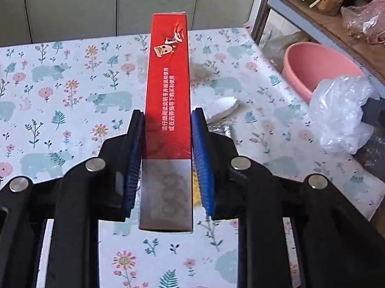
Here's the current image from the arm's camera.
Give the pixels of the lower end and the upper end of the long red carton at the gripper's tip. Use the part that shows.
(164, 231) and (168, 12)

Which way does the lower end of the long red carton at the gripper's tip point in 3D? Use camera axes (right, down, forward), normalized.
[0.04, 0.93, -0.37]

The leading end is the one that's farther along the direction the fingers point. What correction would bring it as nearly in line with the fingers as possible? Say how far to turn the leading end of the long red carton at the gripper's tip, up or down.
Turn it 33° down.

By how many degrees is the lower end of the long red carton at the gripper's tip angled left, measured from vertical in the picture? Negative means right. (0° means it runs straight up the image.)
1

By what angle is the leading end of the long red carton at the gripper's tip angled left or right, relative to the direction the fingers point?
1° right.

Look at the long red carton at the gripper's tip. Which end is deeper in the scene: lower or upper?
The upper end.

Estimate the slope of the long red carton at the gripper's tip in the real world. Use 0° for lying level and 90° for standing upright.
13°.

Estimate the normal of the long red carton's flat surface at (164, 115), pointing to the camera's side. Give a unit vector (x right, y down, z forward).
[0.03, -0.37, -0.93]

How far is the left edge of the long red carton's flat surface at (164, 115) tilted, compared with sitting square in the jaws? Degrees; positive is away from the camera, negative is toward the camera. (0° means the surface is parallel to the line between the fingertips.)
3

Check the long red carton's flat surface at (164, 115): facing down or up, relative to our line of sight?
Up.

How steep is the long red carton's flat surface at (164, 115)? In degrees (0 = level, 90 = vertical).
16°.

